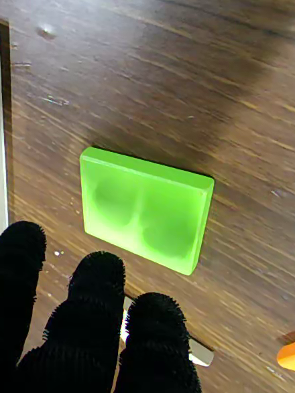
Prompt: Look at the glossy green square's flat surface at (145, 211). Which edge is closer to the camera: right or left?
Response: the right edge

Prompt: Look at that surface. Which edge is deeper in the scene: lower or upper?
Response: the lower edge

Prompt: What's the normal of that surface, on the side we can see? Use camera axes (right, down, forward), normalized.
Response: x=-0.41, y=0.60, z=-0.69

